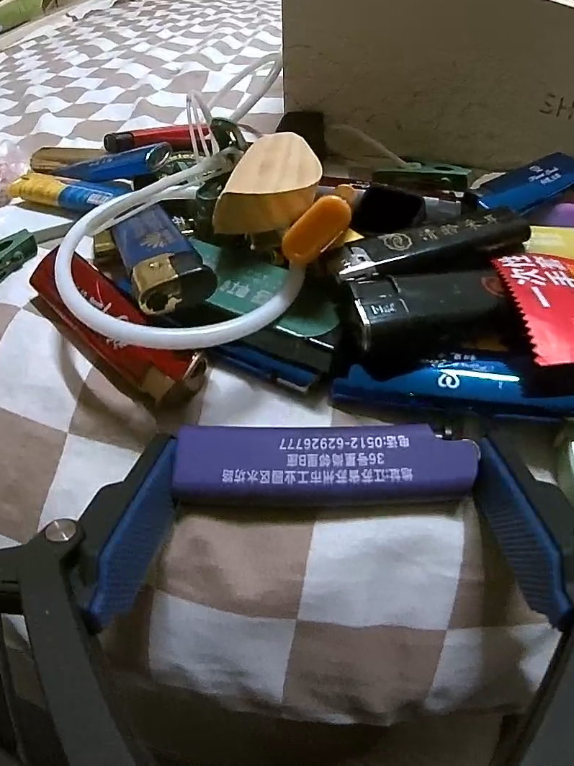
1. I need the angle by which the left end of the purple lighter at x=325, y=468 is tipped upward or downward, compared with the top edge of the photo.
0 degrees.
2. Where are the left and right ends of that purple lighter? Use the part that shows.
x=173, y=461 and x=478, y=462
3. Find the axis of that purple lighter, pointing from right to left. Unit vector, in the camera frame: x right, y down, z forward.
[-1.00, -0.01, 0.07]
